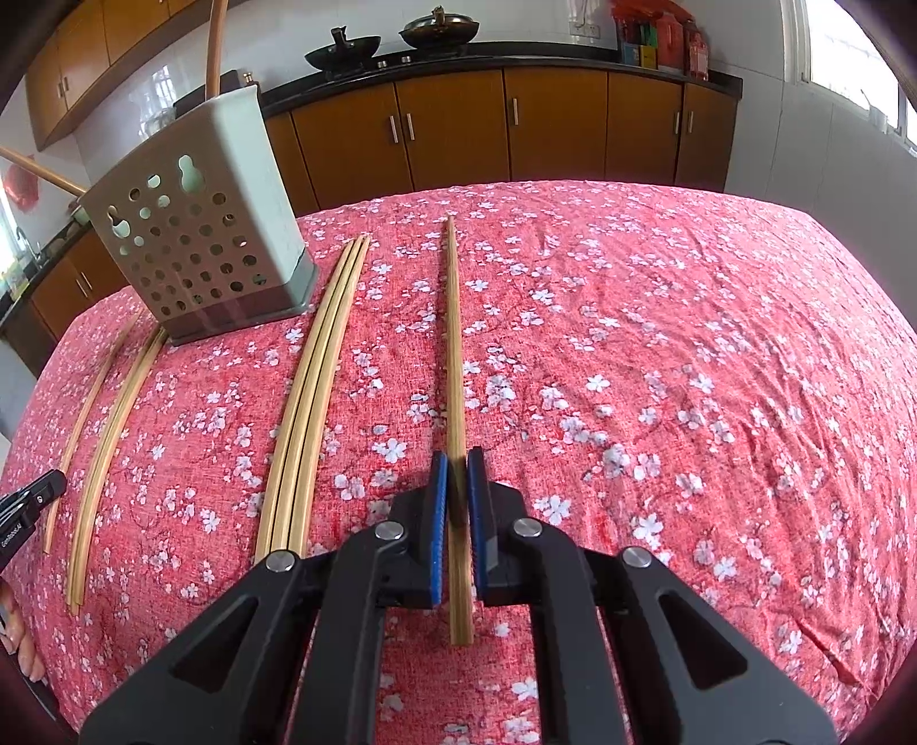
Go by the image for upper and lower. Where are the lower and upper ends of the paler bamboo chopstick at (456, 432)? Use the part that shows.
(461, 645) and (451, 215)

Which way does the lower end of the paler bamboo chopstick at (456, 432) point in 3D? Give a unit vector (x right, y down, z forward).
x=0.02, y=0.74, z=-0.67

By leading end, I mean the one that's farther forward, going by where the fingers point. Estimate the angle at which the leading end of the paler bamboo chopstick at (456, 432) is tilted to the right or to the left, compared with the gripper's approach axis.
1° left

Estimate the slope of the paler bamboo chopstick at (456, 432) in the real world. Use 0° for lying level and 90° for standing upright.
2°

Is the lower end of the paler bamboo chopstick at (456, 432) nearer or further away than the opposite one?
nearer

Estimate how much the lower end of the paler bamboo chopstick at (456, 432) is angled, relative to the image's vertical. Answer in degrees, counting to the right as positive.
1

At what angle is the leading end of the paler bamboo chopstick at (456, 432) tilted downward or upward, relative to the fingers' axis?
33° up

